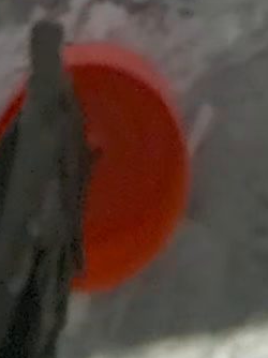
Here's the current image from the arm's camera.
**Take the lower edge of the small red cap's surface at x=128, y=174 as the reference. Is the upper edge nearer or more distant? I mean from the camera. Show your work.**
Normal (right, down, forward): [-0.19, 0.37, -0.91]
Result: Nearer.

